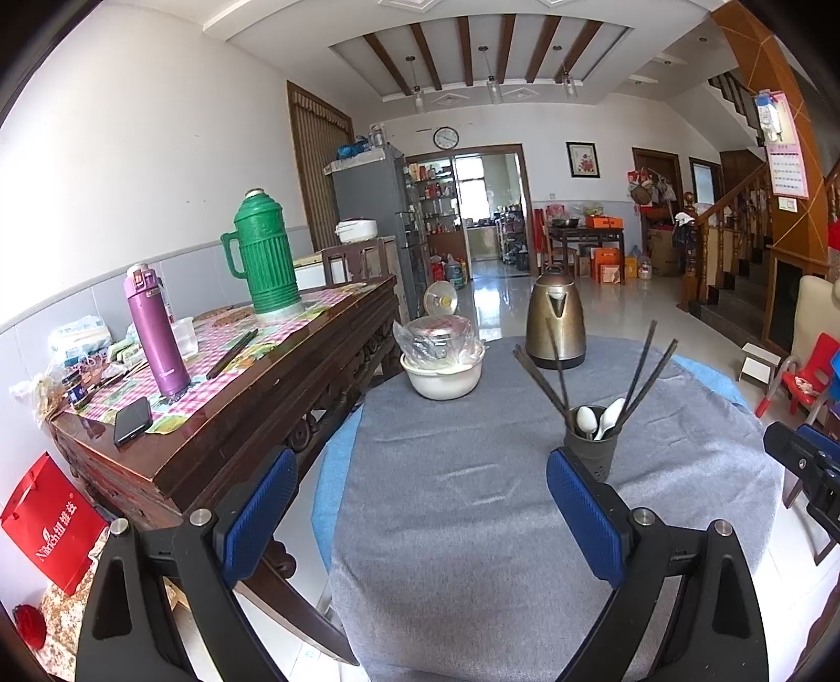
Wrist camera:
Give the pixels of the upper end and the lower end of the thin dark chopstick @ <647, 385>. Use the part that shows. <676, 339> and <615, 429>
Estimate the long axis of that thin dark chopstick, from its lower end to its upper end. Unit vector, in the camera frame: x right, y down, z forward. (0.31, -0.84, -0.45)
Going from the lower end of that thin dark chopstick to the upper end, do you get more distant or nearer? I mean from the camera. Nearer.
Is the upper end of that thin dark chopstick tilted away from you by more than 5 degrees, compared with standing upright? Yes.
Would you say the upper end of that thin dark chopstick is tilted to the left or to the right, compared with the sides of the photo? Right.
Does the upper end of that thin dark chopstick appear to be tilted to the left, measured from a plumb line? No.
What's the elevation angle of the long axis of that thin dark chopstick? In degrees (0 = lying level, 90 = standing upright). 62 degrees.
